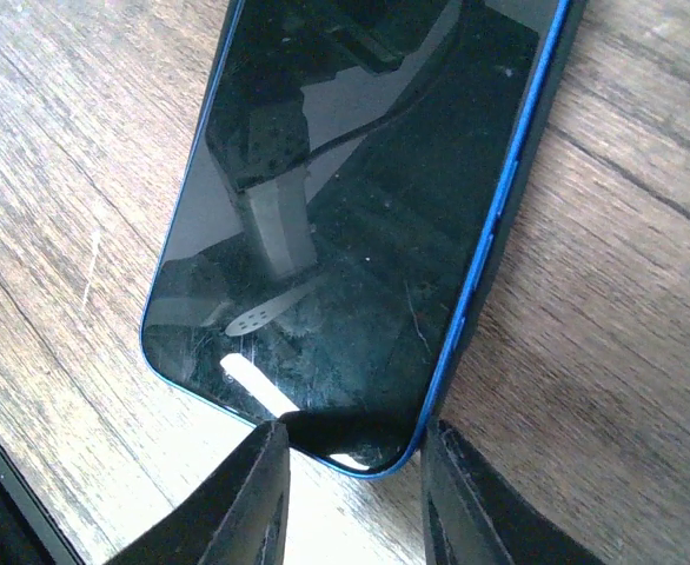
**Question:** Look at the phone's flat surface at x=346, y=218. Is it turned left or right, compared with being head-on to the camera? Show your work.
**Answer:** Normal (right, down, forward): (-0.35, -0.01, -0.94)
Result: left

